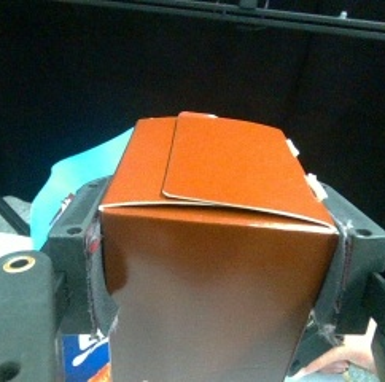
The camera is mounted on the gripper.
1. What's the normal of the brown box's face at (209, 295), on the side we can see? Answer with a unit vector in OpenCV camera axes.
x=0.01, y=0.43, z=-0.90
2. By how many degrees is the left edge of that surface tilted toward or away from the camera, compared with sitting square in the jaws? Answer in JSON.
{"direction": "away", "degrees": 3}
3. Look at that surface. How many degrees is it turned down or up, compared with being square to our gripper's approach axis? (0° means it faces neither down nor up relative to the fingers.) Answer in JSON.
{"direction": "down", "degrees": 8}
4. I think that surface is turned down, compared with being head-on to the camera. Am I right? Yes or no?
yes
